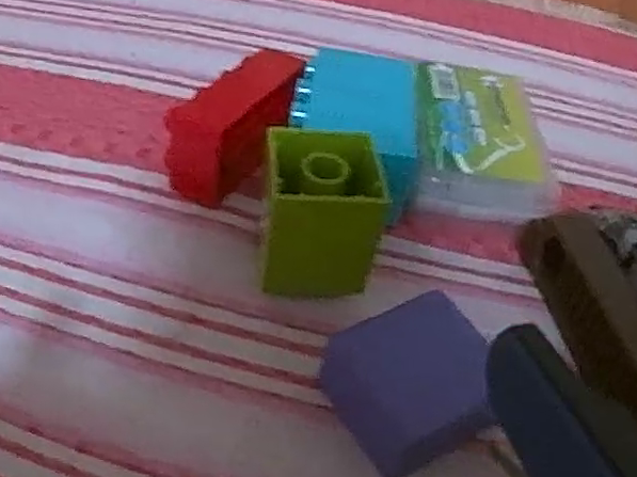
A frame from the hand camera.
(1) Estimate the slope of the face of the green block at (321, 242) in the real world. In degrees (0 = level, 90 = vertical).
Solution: 89°
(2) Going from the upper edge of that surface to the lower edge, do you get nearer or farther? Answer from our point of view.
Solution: farther
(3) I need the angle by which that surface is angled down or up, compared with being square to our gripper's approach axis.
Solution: 21° down
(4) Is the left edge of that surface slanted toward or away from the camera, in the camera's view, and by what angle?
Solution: 7° toward
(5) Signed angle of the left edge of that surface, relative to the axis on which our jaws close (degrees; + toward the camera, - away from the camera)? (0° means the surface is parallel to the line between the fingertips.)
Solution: -2
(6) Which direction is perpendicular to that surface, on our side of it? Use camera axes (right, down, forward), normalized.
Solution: (0.09, 0.70, -0.71)
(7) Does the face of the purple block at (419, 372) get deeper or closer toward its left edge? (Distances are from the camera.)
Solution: closer
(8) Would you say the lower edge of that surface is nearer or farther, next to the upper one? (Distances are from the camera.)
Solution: nearer
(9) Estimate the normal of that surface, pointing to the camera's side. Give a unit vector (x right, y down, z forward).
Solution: (0.14, -0.68, -0.72)
